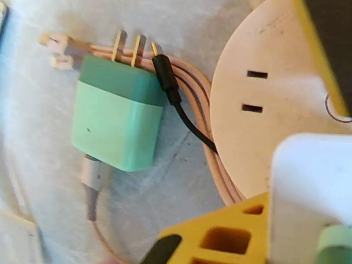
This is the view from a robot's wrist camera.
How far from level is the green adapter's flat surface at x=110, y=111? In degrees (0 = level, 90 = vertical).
2°
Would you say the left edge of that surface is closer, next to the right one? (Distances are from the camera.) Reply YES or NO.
NO
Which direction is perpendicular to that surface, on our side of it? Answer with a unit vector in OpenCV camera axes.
[-0.39, 0.03, -0.92]
